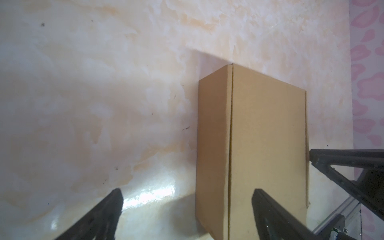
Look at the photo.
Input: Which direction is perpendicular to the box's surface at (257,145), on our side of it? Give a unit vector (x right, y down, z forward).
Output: (0.50, -0.01, -0.87)
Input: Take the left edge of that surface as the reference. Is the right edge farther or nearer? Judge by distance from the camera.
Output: farther
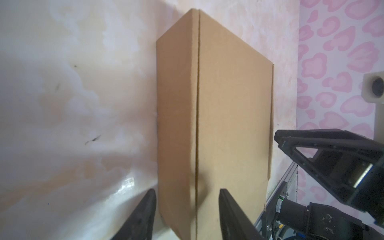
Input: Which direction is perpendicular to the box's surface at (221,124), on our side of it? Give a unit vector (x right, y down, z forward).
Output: (0.68, 0.06, -0.73)
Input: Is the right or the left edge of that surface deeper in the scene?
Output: right
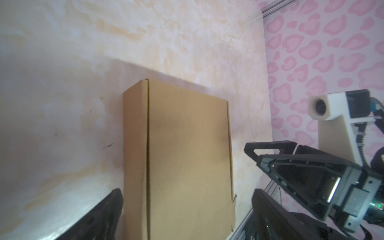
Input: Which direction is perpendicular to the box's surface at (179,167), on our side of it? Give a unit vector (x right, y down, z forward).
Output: (0.73, -0.06, -0.68)
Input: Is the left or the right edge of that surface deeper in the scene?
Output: right
